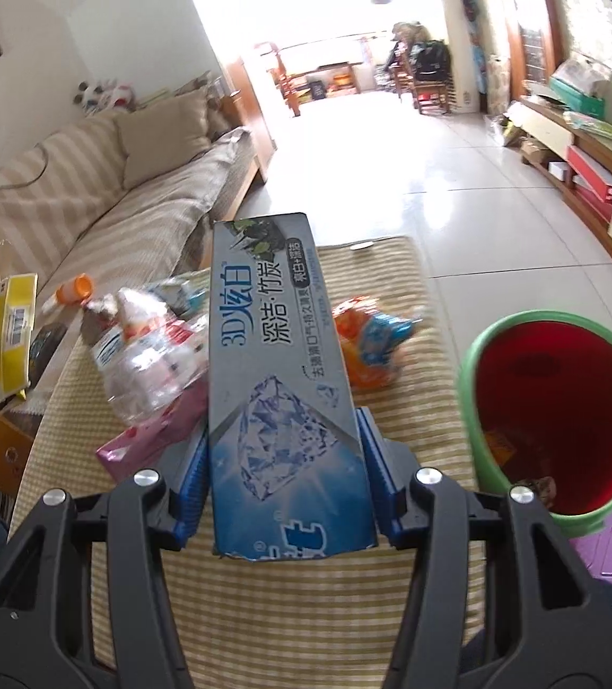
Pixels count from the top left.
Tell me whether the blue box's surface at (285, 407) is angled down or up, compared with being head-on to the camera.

Up

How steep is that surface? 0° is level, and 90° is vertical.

17°

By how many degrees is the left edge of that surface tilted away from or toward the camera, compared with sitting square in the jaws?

1° away

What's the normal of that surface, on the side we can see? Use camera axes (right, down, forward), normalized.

x=0.03, y=-0.50, z=-0.87

